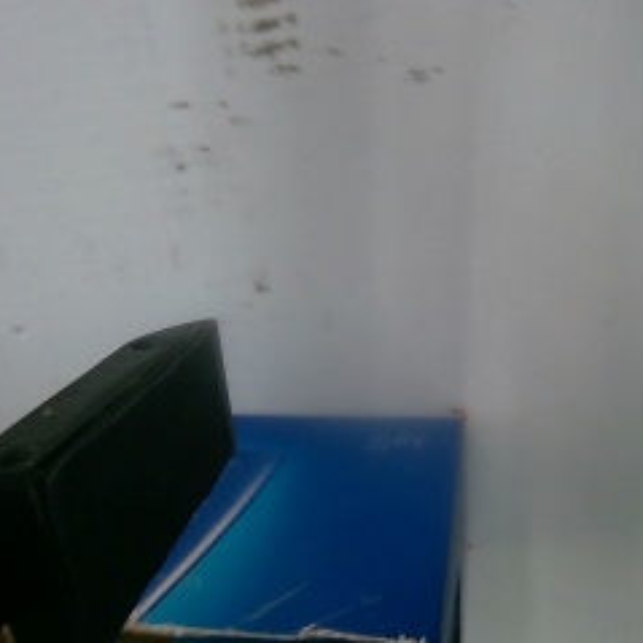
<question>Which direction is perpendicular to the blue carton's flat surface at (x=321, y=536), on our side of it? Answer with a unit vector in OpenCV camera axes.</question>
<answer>[-0.06, -0.95, -0.30]</answer>
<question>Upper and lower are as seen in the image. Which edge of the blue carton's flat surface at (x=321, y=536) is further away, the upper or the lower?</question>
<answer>Upper.</answer>
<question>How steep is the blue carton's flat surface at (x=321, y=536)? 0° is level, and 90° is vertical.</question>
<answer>89 degrees.</answer>
